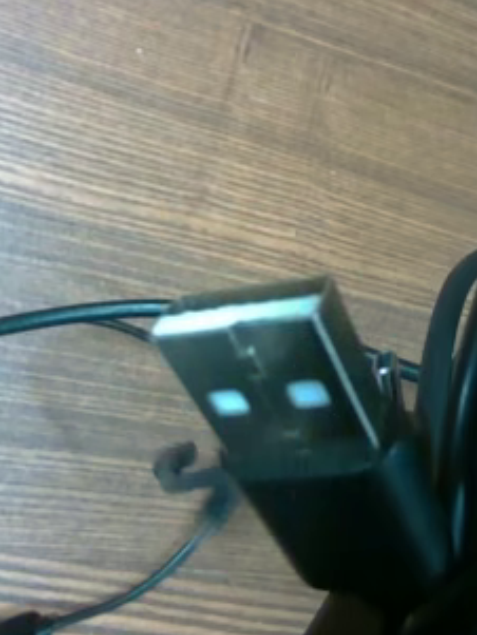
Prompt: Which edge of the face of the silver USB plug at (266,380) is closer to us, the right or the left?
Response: right

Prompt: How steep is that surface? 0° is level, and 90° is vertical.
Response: 43 degrees

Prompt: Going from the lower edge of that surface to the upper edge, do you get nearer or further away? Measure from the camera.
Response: nearer

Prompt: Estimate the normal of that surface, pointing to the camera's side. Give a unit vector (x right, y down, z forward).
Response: x=-0.23, y=0.50, z=-0.83

